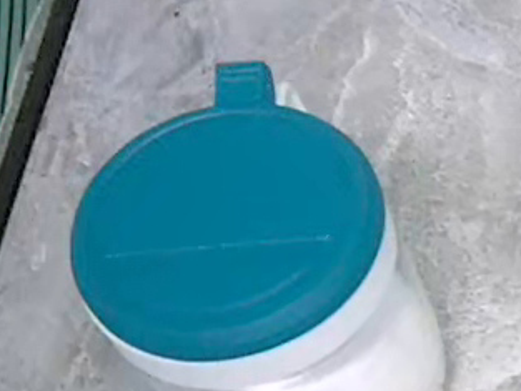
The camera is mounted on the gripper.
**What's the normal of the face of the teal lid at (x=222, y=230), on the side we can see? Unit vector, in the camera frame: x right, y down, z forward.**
(-0.34, -0.60, -0.72)

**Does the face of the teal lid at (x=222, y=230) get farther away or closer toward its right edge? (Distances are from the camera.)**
closer

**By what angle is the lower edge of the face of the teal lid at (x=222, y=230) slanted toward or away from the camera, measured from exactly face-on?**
toward the camera by 39°

